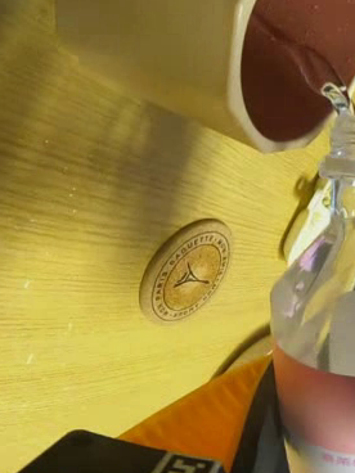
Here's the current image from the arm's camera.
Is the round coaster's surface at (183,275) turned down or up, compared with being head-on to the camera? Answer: down
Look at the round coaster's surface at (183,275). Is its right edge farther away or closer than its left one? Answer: farther away
